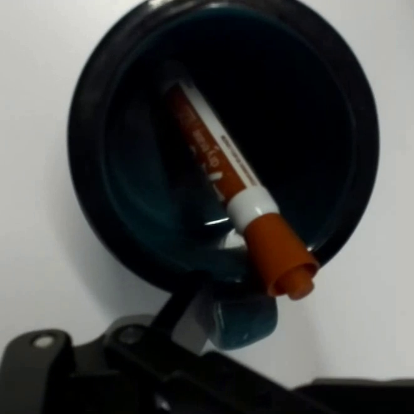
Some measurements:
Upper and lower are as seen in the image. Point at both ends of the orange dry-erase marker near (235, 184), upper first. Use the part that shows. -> (164, 65) and (303, 297)
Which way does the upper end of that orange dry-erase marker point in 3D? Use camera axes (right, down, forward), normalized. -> [-0.38, -0.71, 0.59]
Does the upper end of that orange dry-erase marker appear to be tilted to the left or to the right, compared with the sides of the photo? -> left
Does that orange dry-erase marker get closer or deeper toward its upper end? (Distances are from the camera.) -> deeper
